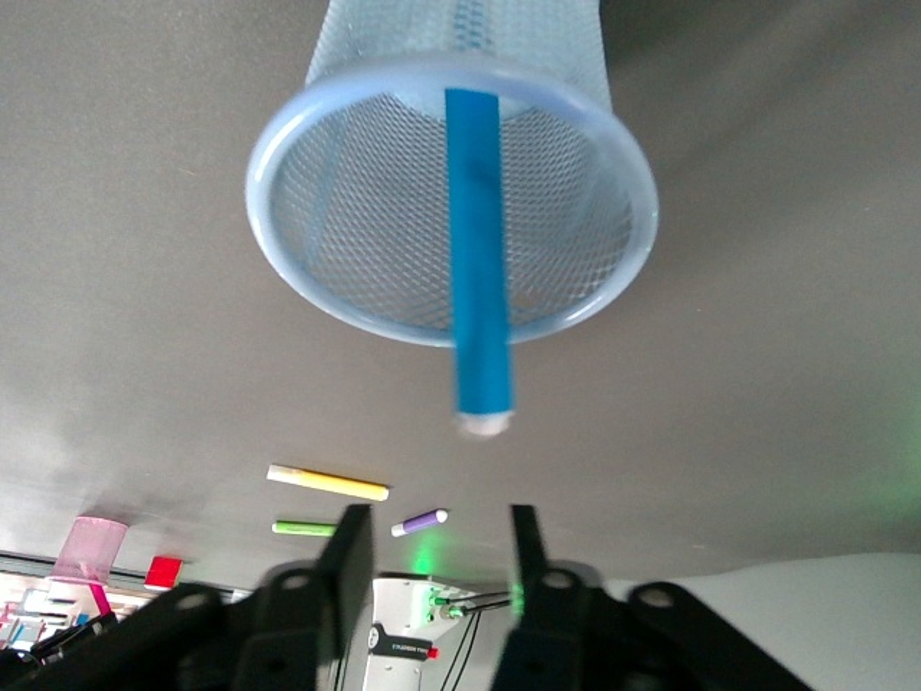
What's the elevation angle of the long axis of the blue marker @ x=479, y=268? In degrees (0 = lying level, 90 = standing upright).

59 deg

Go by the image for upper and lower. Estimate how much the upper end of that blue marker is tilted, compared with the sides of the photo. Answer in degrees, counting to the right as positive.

-3

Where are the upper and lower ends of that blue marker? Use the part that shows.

x=470, y=87 and x=487, y=435

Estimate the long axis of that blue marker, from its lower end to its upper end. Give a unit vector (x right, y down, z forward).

x=-0.05, y=-1.00, z=0.02

